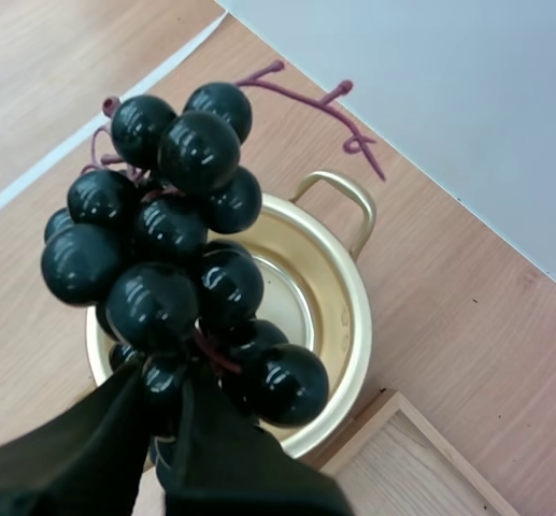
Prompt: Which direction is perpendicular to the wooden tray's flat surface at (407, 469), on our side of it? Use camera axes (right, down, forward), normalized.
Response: (0.06, -0.27, -0.96)

